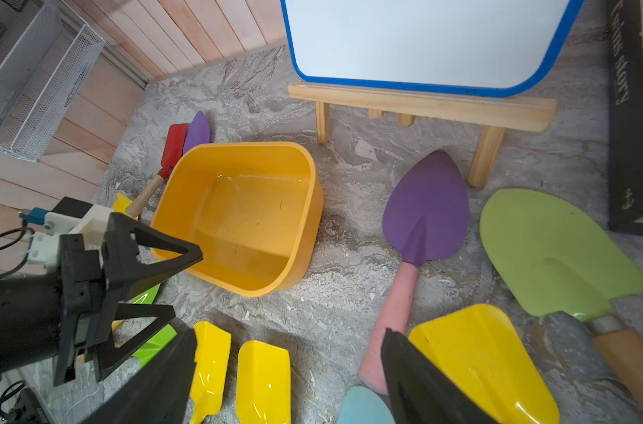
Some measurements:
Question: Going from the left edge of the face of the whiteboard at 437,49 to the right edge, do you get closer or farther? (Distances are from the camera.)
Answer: Closer.

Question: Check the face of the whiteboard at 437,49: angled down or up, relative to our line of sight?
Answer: Down.

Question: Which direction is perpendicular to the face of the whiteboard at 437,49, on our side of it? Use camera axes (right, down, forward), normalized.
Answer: (-0.60, 0.64, -0.48)

